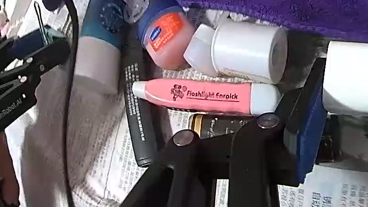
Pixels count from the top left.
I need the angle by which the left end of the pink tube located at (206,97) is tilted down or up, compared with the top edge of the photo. 5 degrees up.
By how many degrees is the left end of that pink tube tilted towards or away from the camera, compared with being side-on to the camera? 26 degrees away.
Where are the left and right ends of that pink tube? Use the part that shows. (132,87) and (282,101)
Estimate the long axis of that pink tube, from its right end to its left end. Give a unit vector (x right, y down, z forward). x=-0.88, y=-0.05, z=0.48
